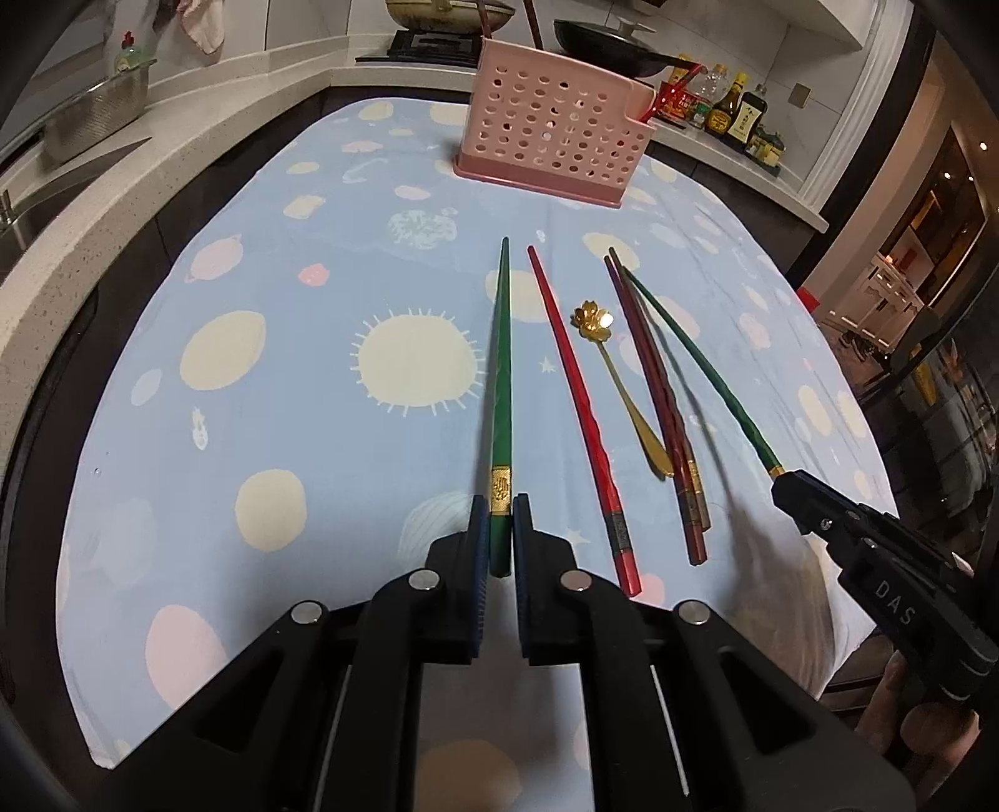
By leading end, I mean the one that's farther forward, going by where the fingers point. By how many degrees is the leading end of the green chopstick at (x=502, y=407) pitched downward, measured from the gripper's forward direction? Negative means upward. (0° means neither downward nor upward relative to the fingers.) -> -30
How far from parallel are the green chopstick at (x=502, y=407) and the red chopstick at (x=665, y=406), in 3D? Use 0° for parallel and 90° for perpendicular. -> 10 degrees
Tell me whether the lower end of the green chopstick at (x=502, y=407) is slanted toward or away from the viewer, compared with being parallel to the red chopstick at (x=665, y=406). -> toward the viewer
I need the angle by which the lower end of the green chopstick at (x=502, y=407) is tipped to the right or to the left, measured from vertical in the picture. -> 0 degrees
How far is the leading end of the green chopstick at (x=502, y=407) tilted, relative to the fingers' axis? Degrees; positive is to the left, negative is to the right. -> -1
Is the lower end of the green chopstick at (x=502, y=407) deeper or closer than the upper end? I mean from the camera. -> closer
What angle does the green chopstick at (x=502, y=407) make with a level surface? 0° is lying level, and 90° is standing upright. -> 10 degrees
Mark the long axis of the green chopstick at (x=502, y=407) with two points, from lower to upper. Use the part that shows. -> (x=500, y=576) and (x=503, y=237)
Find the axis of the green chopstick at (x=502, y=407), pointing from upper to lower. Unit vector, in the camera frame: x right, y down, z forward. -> x=-0.01, y=0.72, z=-0.70
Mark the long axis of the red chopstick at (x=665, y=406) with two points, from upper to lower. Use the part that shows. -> (x=610, y=253) and (x=701, y=564)
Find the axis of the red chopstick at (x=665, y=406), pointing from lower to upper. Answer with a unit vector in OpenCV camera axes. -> x=-0.02, y=-0.83, z=0.56
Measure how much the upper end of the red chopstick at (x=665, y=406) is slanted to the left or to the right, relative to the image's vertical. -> to the left by 16 degrees
